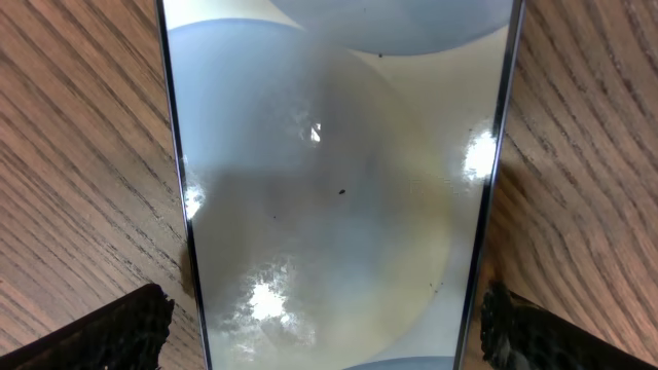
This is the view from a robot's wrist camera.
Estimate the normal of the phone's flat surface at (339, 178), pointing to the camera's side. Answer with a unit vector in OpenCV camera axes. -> [-0.05, 0.31, -0.95]
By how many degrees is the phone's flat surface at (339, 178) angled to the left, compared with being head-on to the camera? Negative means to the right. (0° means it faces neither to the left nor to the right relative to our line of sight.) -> 1
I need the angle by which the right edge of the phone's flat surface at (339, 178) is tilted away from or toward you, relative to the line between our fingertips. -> 2 deg toward.
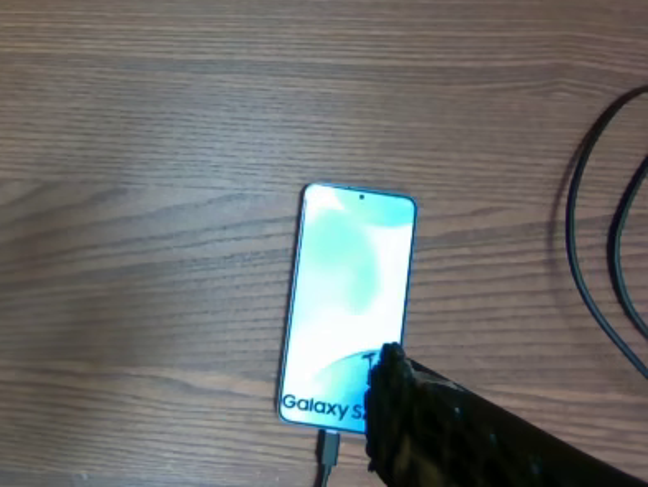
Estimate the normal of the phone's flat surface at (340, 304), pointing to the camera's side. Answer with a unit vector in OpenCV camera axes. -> [0.33, 0.02, -0.94]
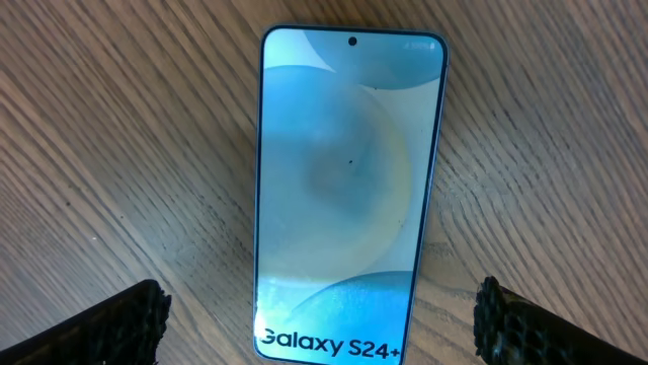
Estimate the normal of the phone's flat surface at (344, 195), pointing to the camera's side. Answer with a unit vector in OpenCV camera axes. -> [-0.09, 0.22, -0.97]
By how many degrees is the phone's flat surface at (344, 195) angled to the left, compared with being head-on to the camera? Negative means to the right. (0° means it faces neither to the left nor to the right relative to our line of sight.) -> 2
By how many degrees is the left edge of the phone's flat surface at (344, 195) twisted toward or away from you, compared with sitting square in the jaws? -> 5 deg away.
